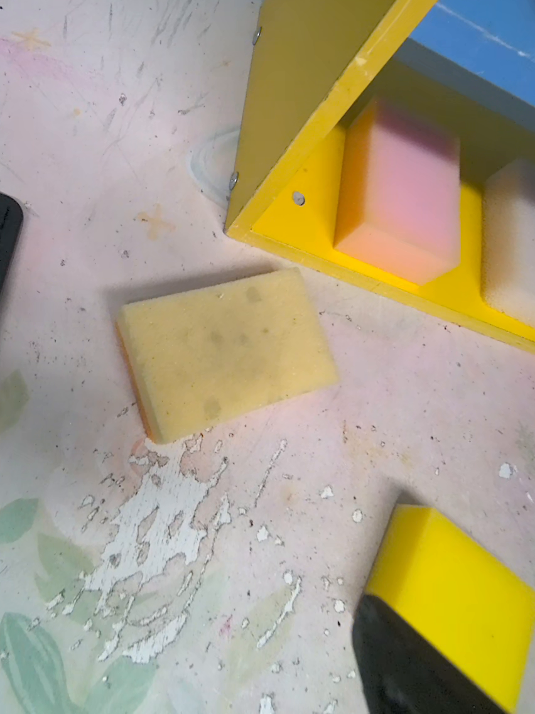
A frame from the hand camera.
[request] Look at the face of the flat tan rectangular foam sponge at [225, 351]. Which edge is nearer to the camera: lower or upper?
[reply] the lower edge
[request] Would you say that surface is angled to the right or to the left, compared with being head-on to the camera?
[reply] to the right
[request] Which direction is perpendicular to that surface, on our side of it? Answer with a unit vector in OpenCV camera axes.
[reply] (0.49, -0.27, -0.83)
